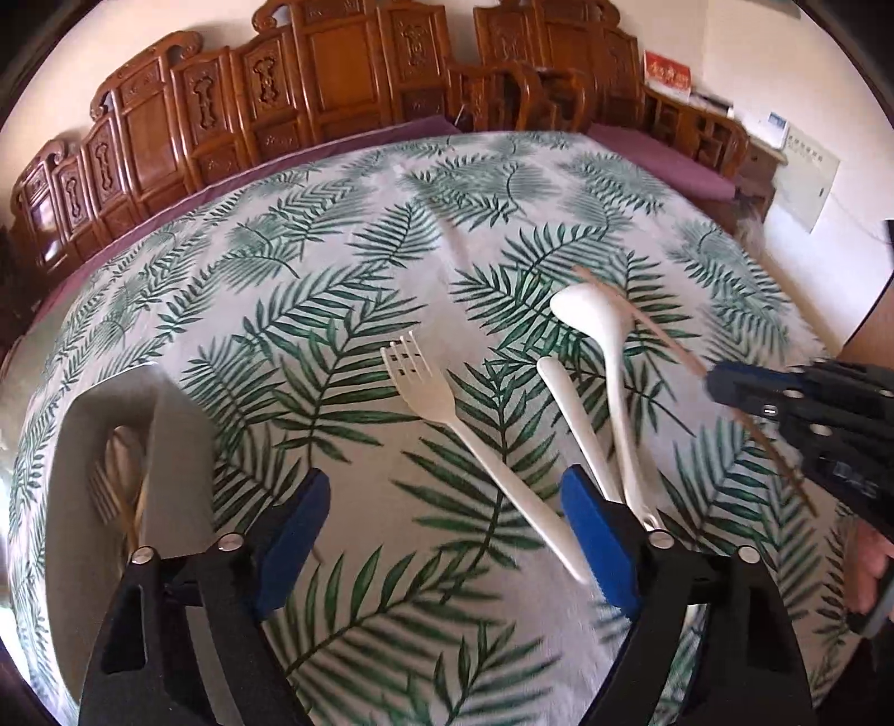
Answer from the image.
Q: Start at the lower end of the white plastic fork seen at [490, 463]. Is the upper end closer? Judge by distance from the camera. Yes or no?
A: No
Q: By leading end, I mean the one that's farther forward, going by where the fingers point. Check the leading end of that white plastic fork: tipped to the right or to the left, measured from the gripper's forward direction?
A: Left
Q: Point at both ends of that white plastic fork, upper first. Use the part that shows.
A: [385, 344] and [597, 578]
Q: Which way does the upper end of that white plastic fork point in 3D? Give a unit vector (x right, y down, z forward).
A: (-0.61, -0.61, 0.51)
